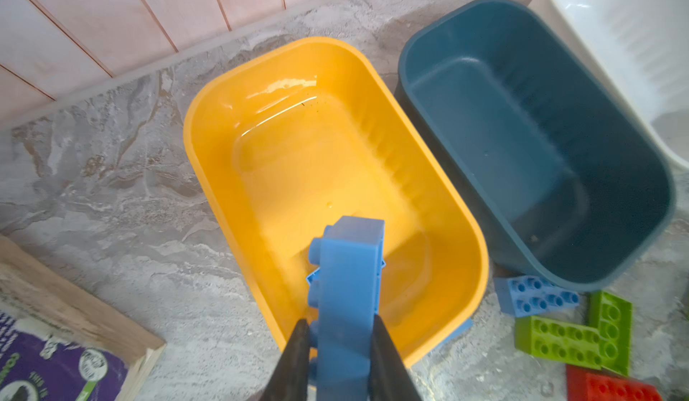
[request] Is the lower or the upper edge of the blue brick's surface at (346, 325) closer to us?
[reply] upper
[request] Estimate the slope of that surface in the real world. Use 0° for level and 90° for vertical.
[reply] 24°
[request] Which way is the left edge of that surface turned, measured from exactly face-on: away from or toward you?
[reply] away
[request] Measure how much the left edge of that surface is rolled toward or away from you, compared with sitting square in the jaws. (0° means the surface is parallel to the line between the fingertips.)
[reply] 13° away
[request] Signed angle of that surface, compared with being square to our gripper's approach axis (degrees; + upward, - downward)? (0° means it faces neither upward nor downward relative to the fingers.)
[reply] 23
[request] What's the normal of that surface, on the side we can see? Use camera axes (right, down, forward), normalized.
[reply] (-0.20, 0.10, -0.98)
